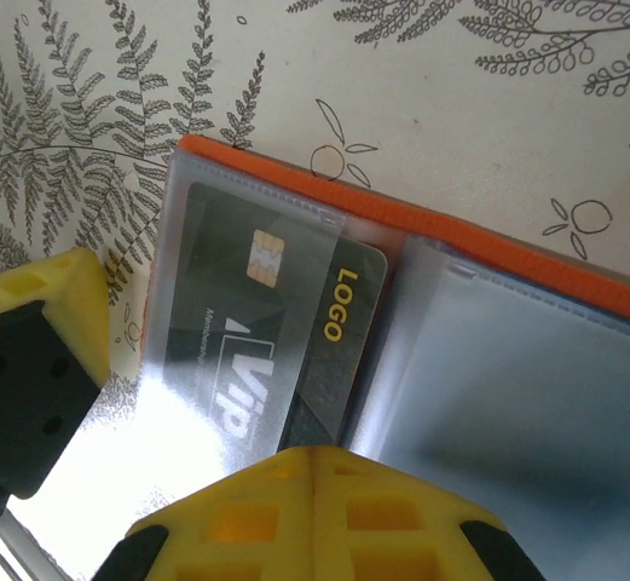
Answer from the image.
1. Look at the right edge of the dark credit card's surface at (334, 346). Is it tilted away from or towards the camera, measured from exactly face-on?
towards the camera
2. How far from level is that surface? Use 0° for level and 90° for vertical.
0 deg
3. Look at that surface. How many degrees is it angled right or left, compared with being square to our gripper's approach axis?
34 deg left
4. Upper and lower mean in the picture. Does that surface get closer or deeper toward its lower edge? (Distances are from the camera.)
deeper
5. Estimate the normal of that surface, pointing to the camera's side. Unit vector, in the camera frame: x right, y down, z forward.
[-0.53, 0.17, -0.83]
